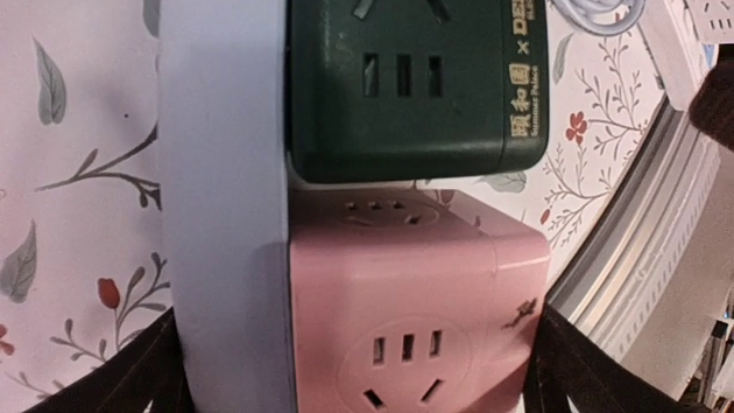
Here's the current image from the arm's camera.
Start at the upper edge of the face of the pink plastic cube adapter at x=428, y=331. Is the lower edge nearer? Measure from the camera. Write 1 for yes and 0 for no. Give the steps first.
Normal (right, down, forward): x=0.18, y=0.21, z=-0.96
Result: 0

